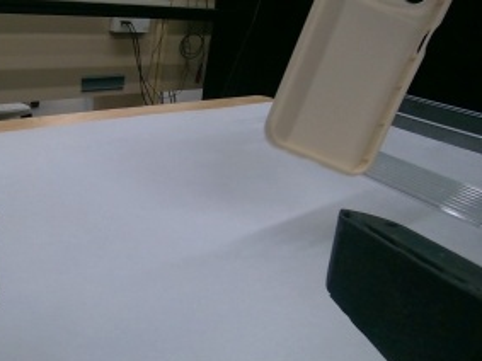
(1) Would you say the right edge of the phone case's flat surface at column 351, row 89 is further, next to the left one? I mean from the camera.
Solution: Yep
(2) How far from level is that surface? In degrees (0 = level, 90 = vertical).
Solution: 68°
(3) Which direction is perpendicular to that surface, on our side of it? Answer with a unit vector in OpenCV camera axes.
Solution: x=0.29, y=0.10, z=-0.95
